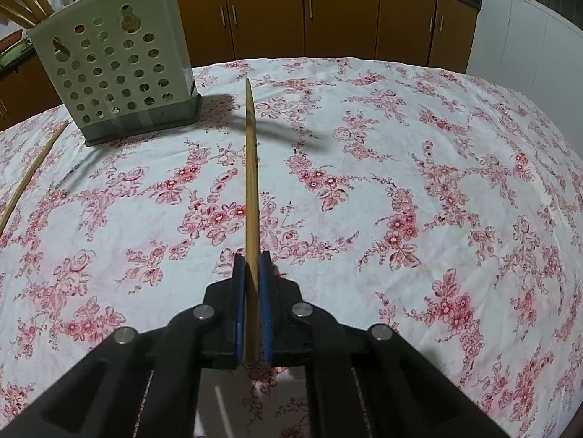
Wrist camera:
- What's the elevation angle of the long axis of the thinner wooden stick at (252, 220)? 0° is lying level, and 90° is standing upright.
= 1 degree.
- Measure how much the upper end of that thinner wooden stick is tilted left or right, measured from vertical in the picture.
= Left by 1 degree.
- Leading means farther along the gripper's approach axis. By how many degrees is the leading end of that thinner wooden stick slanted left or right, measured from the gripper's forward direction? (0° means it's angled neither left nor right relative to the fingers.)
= Left by 1 degree.
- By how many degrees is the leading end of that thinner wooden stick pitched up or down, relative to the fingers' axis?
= Up by 35 degrees.
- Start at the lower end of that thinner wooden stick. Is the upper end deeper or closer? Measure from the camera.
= Deeper.
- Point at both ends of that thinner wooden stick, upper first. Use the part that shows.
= (250, 78) and (253, 362)
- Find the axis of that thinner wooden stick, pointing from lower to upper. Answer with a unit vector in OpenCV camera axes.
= [-0.10, -0.81, 0.58]
